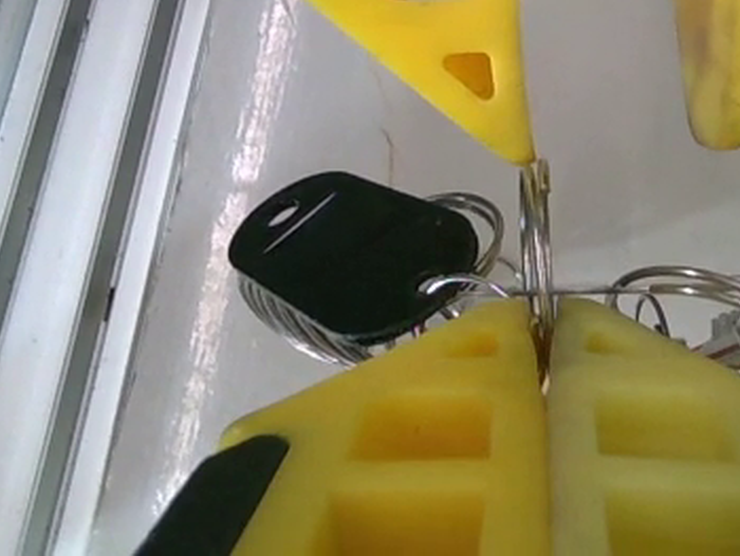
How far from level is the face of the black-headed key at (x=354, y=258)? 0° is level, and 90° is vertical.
46 degrees
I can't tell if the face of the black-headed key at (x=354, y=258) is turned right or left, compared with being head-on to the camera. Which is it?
left
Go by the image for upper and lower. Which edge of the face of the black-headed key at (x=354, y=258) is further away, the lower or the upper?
upper
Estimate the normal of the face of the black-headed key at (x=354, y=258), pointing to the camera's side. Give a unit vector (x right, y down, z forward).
(-0.27, -0.72, -0.64)
